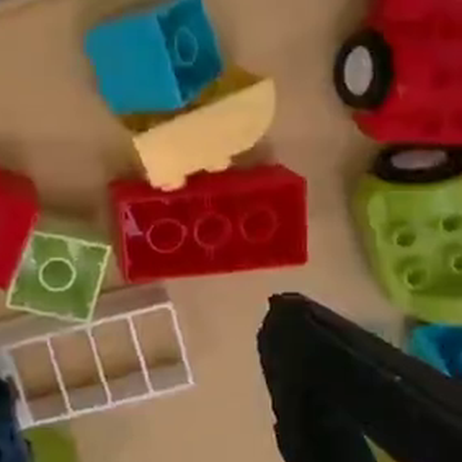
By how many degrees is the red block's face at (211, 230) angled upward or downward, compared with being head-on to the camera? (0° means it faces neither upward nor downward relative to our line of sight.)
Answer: 22 degrees down
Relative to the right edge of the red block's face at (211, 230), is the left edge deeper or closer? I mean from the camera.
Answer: Closer
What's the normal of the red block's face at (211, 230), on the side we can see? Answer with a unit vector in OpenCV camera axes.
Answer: [0.34, 0.36, -0.87]
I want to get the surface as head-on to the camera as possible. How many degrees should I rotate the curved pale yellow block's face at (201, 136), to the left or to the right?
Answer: Turn it 20 degrees left
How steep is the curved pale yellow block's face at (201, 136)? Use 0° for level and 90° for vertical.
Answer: 1 degree
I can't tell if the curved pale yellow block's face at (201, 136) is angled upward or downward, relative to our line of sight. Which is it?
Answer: Down
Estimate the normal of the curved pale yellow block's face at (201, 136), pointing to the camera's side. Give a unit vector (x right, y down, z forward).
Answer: [0.35, 0.39, -0.85]
